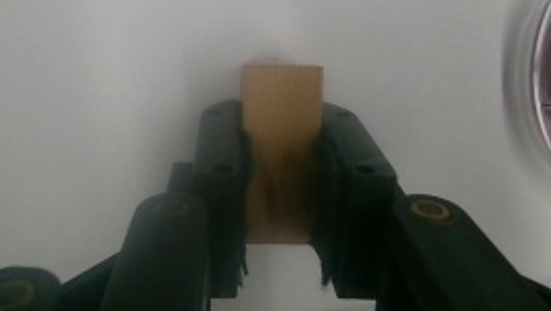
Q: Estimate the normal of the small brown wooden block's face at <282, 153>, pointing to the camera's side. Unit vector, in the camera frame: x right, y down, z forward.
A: [0.11, 0.22, -0.97]
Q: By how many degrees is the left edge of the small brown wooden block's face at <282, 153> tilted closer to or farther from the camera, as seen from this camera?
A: Closer by 7°.
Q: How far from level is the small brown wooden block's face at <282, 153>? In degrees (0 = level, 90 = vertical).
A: 3°.
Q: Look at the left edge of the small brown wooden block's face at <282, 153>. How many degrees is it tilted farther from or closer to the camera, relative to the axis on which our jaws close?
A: Closer by 1°.
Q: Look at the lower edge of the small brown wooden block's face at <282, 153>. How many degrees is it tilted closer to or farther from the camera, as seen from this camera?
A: Farther by 13°.
